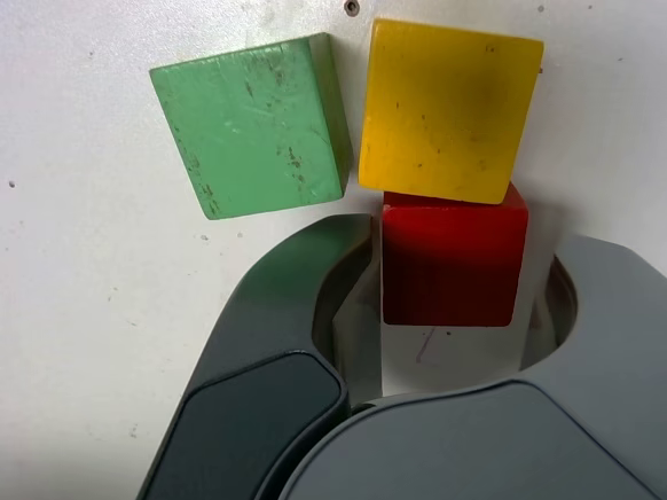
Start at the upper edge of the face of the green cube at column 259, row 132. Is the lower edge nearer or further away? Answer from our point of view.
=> Further away.
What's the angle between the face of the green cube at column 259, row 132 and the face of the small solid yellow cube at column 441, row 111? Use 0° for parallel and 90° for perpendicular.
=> 3 degrees.
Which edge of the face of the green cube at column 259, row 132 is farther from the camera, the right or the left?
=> The left edge.
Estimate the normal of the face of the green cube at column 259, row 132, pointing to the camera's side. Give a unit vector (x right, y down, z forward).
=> [-0.10, 0.44, -0.89]
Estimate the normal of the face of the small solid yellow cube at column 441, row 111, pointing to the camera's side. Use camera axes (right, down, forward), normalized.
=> [-0.13, 0.41, -0.90]
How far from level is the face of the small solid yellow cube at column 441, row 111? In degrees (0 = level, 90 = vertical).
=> 4 degrees.
